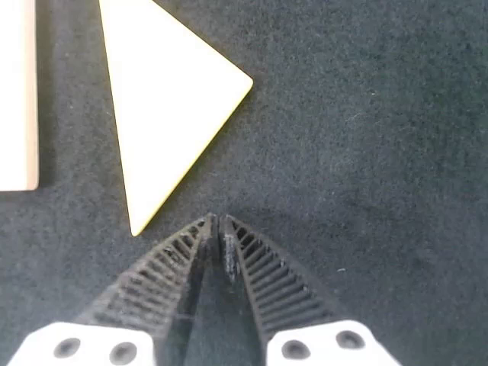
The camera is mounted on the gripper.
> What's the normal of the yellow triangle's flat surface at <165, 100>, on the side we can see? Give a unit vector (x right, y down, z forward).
[0.05, 0.05, -1.00]
